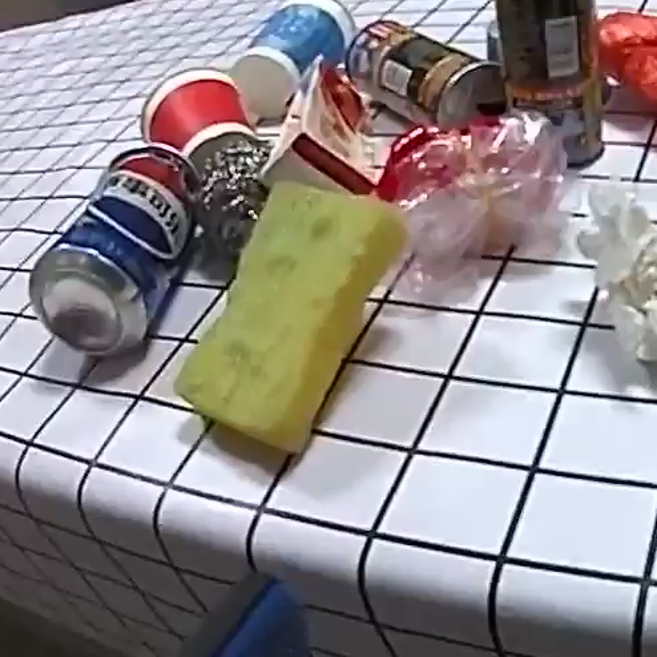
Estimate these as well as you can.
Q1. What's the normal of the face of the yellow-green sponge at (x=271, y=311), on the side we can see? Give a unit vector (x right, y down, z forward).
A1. x=-0.50, y=-0.44, z=-0.75

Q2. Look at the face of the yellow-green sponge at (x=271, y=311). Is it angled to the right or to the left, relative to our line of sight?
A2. to the left

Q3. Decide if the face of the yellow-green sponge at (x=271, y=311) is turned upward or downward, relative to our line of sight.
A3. upward

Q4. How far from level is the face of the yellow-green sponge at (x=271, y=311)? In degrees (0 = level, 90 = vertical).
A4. 25 deg

